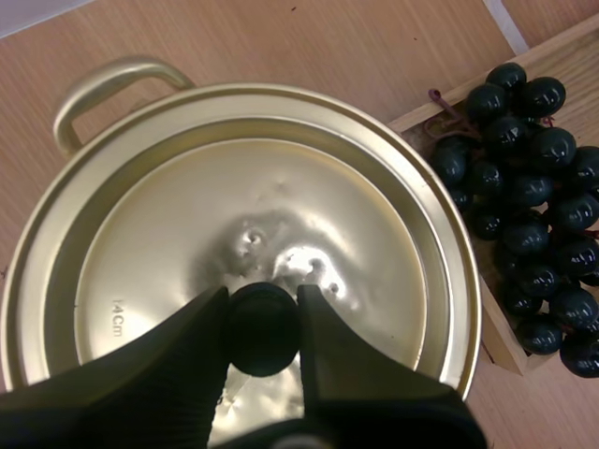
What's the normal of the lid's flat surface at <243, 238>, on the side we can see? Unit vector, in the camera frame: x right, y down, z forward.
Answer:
(0.11, -0.04, -0.99)
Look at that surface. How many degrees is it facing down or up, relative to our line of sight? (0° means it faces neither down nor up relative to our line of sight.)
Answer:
0 degrees.
